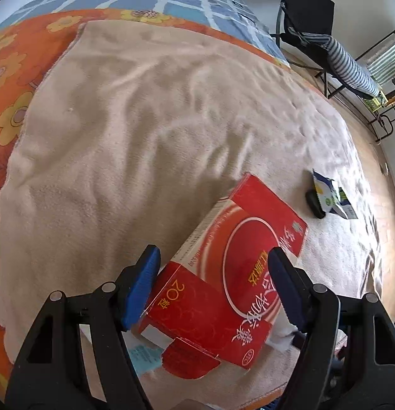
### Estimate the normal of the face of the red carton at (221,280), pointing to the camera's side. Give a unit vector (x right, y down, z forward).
x=0.32, y=-0.44, z=-0.84

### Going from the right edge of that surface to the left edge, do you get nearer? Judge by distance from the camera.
yes

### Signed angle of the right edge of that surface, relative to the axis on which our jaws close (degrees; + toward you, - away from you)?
-22

